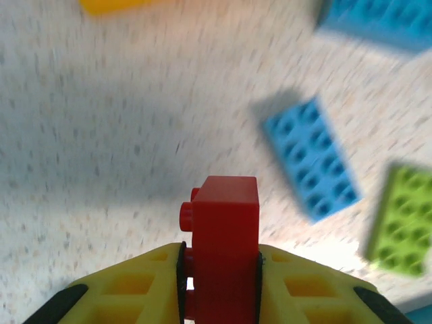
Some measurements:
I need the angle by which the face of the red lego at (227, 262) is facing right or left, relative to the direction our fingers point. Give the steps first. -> Normal (right, down, forward): (-0.12, 0.10, -0.99)
Fingers: (0.02, -0.46, 0.89)
Result: 6 deg left
